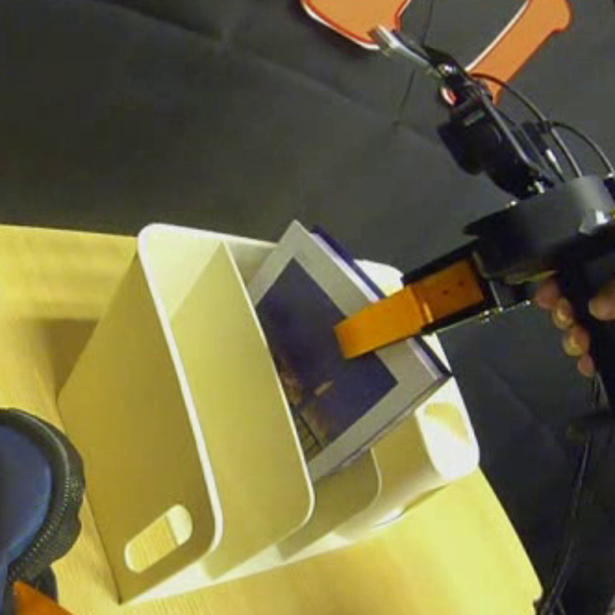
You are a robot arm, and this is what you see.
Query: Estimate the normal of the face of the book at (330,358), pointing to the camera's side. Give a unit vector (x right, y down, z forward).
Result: x=-0.66, y=-0.10, z=-0.74
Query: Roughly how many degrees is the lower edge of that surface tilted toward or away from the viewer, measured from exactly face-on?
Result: 4 deg toward the viewer
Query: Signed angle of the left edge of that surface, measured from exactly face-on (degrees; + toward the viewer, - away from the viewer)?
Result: -39
